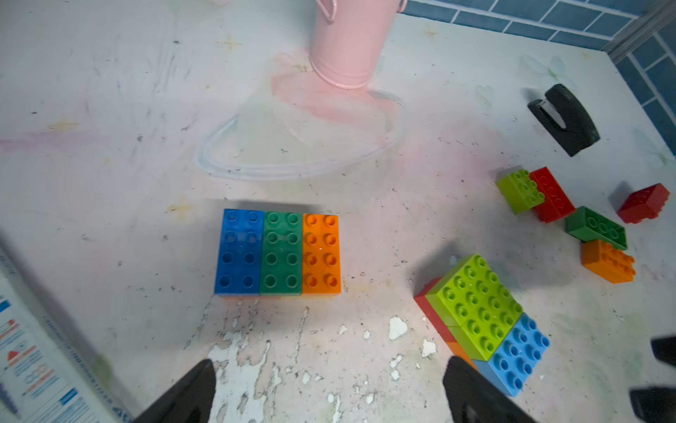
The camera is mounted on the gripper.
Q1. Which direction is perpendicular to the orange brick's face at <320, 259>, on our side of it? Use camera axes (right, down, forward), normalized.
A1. (0.20, -0.40, -0.89)

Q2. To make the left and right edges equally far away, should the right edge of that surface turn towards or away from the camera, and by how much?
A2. Turn it towards the camera by 8 deg

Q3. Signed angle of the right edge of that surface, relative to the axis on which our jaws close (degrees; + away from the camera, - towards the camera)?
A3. 10

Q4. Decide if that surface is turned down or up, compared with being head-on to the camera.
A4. Up

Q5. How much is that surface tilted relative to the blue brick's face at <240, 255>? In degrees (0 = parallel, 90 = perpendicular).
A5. 2 deg

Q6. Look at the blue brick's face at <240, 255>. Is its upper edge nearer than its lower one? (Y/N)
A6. N

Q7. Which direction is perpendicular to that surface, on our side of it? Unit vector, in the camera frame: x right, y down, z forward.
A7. (0.23, -0.40, -0.89)

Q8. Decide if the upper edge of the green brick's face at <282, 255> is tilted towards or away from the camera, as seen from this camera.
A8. Away from the camera

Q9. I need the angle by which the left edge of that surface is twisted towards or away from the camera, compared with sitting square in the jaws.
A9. Towards the camera by 12 deg

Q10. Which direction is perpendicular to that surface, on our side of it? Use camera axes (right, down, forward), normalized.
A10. (0.24, -0.41, -0.88)

